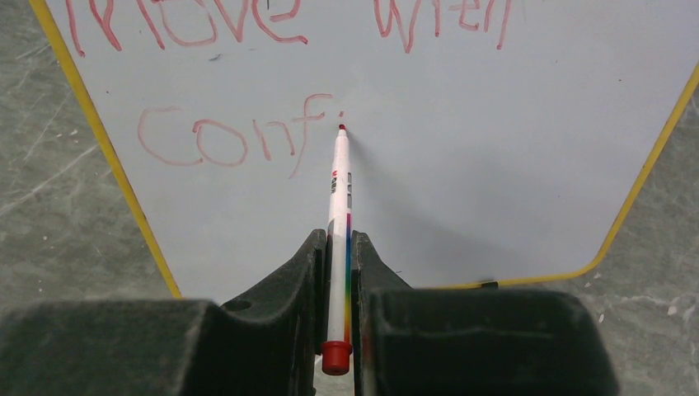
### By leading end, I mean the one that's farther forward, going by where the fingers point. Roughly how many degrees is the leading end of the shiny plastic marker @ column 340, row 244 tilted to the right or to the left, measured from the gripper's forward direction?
Left by 2 degrees.

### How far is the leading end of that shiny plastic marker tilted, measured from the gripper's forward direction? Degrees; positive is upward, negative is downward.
-11

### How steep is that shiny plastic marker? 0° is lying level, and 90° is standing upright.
35 degrees.

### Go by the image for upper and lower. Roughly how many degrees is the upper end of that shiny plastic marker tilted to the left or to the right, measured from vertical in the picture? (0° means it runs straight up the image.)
Right by 1 degree.

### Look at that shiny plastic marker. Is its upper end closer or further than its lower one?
Further.

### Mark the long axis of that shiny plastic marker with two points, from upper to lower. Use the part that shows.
column 341, row 124 and column 338, row 374

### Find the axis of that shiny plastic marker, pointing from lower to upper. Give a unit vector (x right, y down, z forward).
(-0.01, -0.62, 0.78)

